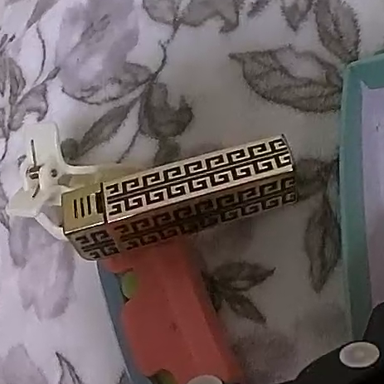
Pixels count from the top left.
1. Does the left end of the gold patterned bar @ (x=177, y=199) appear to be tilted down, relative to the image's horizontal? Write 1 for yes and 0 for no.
1
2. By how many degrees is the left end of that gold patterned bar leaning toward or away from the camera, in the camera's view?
away by 4 degrees
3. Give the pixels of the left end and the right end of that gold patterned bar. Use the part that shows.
(x=63, y=232) and (x=294, y=166)
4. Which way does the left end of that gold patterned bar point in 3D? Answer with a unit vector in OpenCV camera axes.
x=-0.96, y=0.27, z=0.03
